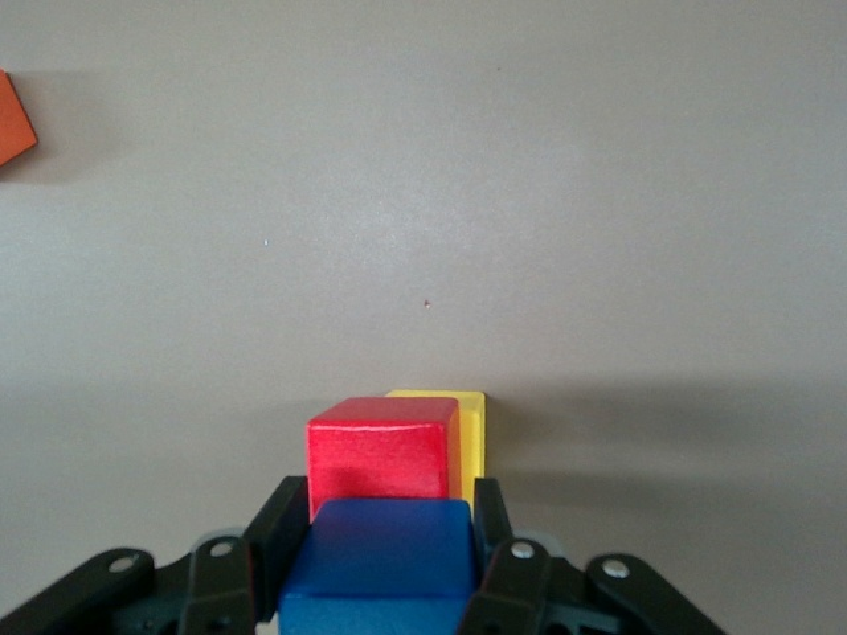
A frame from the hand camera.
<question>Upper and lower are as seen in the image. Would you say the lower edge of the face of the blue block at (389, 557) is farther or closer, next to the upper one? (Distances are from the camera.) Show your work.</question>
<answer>Normal (right, down, forward): [-0.04, -0.99, -0.15]
Result: Closer.</answer>
